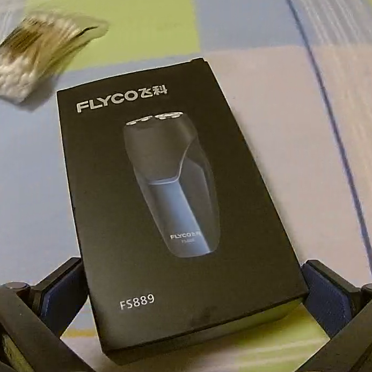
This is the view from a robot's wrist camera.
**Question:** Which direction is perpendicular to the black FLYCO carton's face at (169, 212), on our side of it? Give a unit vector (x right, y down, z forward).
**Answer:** (-0.02, -0.48, -0.88)

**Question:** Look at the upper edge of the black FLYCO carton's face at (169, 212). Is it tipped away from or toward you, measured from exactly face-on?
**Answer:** Away

